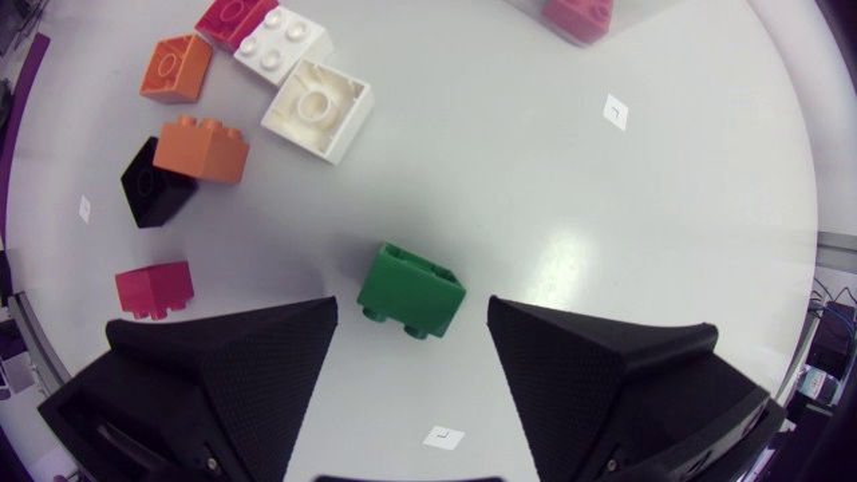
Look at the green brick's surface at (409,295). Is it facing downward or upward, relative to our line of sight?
Down.
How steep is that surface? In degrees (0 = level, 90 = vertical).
3 deg.
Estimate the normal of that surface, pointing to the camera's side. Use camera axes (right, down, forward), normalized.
[0.06, 0.16, -0.99]
